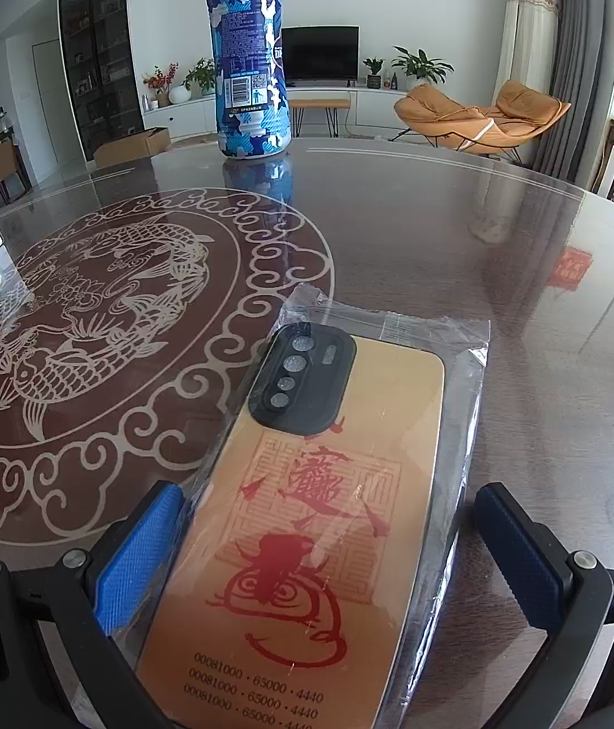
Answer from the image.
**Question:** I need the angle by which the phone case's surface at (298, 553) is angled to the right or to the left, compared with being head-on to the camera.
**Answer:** 3 degrees left.

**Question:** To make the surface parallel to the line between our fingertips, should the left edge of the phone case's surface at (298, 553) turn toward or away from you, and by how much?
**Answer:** Turn it 1 degree away from me.

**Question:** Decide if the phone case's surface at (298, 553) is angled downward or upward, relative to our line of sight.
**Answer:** Up.

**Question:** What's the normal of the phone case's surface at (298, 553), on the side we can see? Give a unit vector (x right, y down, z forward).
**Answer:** [-0.02, -0.65, -0.76]

